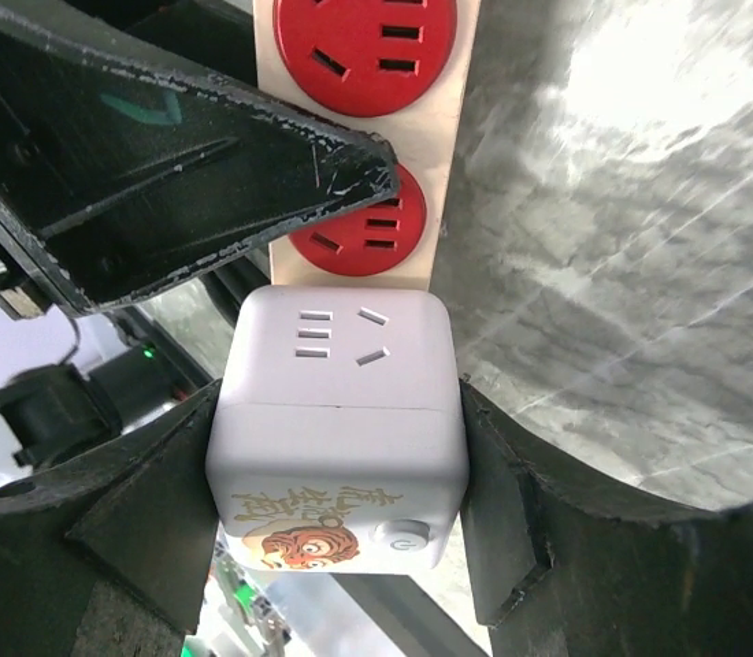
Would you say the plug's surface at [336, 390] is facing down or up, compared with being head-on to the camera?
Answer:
Up.
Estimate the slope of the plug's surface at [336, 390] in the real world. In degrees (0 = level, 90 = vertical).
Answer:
87°.
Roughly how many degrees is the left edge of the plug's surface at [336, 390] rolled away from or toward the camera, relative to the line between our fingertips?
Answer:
Toward the camera by 2°.
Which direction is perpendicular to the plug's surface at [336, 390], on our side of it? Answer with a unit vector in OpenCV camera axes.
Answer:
x=0.05, y=-0.67, z=-0.74
